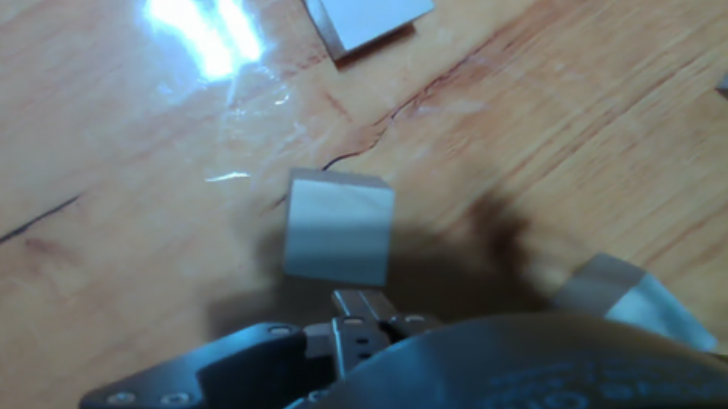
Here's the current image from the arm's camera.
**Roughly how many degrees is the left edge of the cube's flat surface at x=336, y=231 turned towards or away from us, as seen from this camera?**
6° towards

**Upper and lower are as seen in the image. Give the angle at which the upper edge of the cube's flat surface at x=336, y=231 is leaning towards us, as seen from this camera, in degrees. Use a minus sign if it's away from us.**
10

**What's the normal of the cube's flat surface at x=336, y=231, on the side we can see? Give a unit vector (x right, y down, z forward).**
x=0.14, y=0.13, z=-0.98

